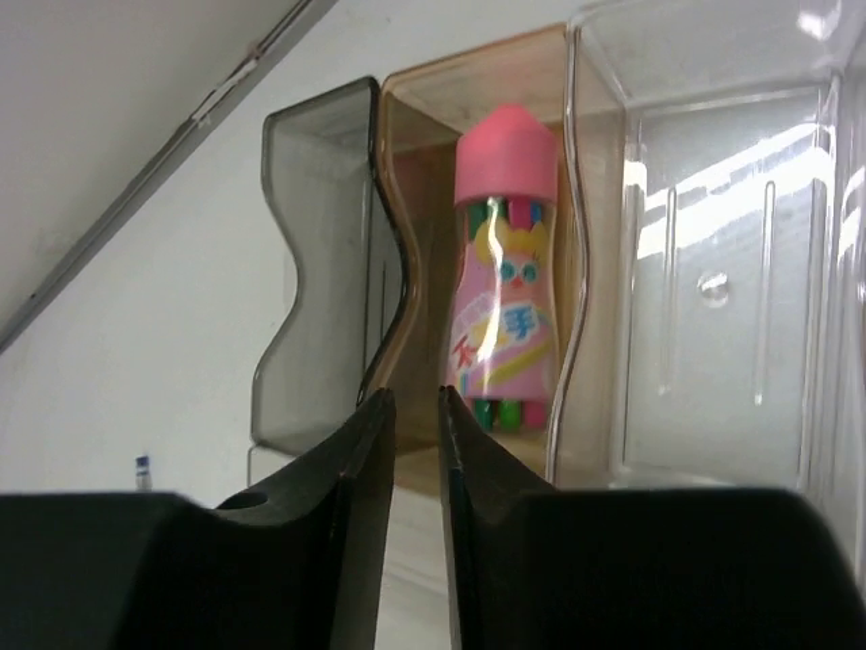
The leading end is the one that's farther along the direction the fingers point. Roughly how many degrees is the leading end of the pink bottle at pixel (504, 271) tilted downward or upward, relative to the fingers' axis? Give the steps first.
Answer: Ends: upper (513, 104); lower (495, 428)
Axis, lower to upper (right, down, forward): (0.06, -1.00, 0.03)
Fingers: (0.00, -0.76, 0.65)
Result: up by 39°
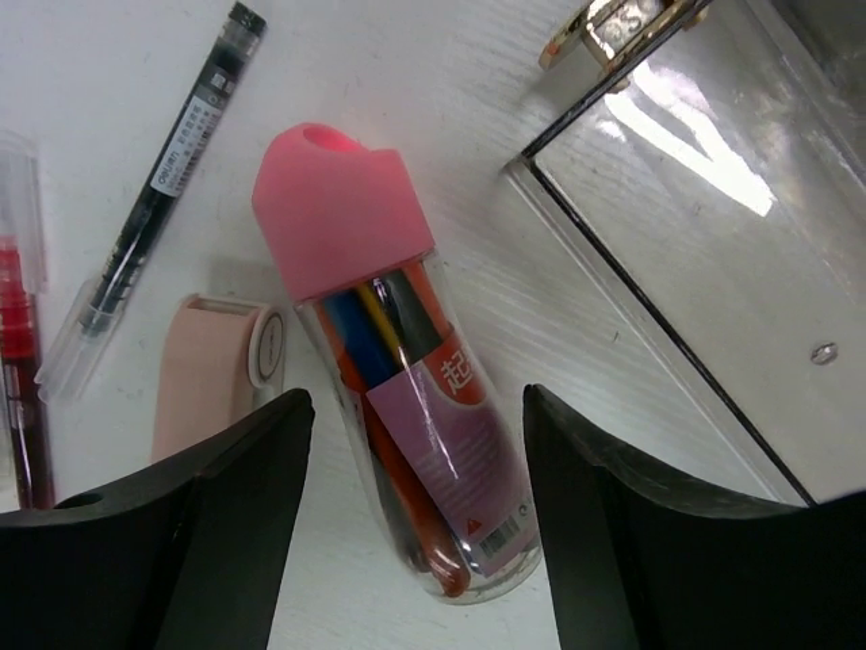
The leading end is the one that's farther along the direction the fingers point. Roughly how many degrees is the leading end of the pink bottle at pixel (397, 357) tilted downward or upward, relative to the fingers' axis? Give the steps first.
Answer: Ends: upper (302, 124); lower (495, 596)
Axis, lower to upper (right, down, forward): (-0.37, -0.92, -0.13)
Fingers: (0.00, -0.76, 0.65)
Result: up by 48°
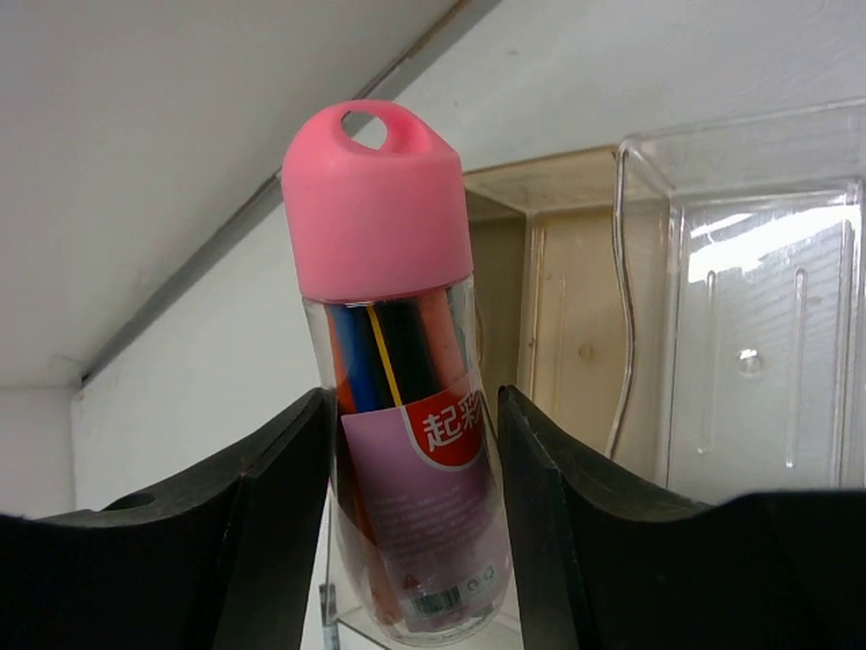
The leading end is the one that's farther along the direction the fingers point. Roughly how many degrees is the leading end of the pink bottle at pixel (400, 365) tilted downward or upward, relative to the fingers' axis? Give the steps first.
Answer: Ends: upper (368, 99); lower (436, 645)
Axis, lower to upper (right, down, forward): (-0.10, -0.97, -0.22)
Fingers: (0.00, -0.76, 0.65)
Result: up by 53°
